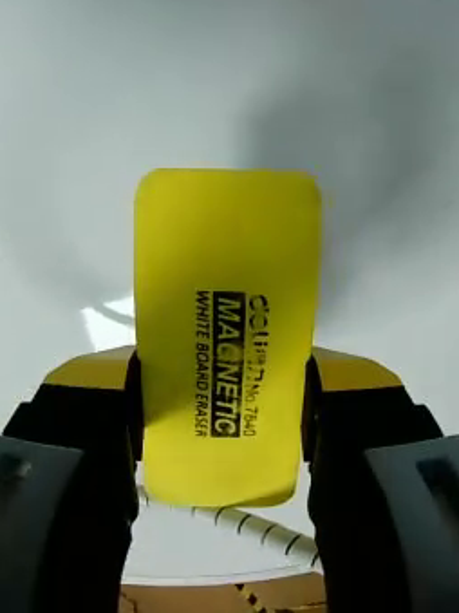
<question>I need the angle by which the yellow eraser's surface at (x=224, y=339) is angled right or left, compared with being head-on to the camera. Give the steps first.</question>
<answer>Normal (right, down, forward): (0.03, 0.24, -0.97)
Result: 1° right.</answer>
